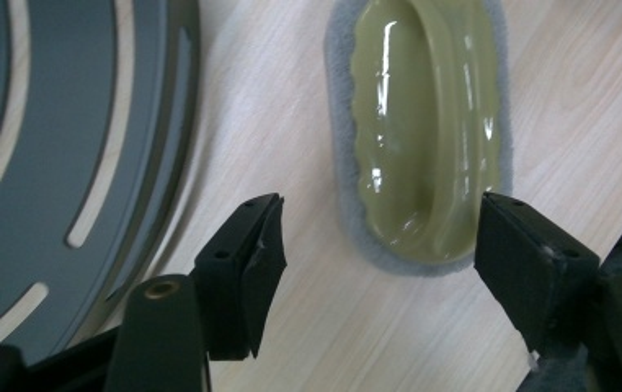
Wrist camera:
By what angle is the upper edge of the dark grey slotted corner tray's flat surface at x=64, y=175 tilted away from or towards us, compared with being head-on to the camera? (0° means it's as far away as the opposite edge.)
5° towards us

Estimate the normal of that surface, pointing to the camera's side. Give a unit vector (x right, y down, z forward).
(0.03, 0.11, -0.99)

